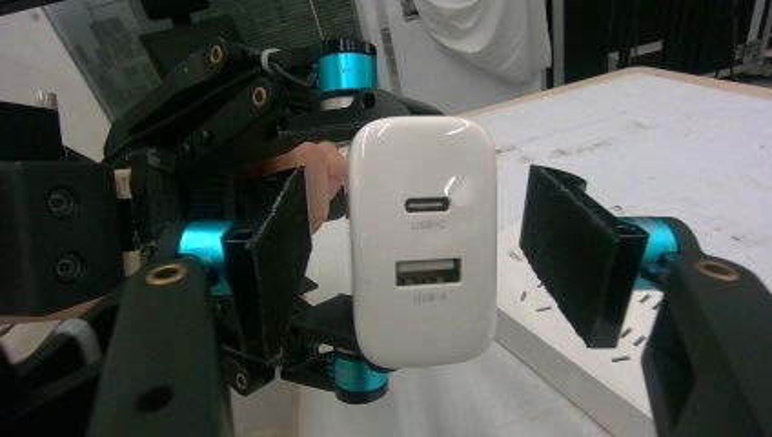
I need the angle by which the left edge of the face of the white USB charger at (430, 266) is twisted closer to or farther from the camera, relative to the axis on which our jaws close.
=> 7° closer
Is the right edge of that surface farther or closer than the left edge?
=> farther
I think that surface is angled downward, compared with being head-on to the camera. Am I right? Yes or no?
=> yes
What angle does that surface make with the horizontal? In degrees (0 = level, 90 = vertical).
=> 73°
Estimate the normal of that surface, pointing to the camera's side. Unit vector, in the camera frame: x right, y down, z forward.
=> (0.14, 0.18, -0.97)
